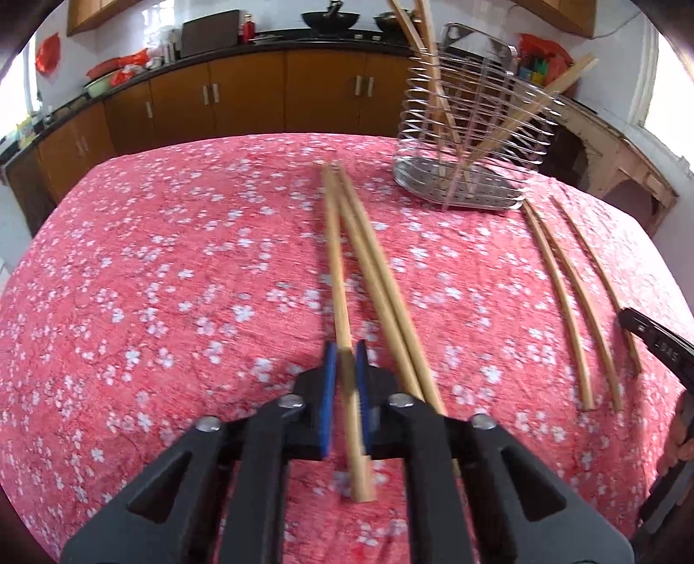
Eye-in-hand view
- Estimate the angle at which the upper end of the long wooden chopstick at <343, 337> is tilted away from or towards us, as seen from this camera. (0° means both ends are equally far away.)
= away by 41°
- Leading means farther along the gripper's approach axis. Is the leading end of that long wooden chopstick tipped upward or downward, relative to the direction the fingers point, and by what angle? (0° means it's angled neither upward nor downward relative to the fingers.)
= up by 36°
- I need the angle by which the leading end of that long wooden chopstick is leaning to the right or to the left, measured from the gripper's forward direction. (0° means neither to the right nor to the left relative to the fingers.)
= left by 6°
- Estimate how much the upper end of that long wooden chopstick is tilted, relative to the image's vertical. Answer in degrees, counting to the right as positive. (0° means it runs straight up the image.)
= -6
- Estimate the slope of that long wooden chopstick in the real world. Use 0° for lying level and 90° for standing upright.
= 0°
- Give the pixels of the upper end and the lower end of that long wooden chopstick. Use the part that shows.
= <327, 169> and <361, 502>
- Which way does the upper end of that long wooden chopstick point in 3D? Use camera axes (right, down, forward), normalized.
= (-0.10, -0.78, 0.62)
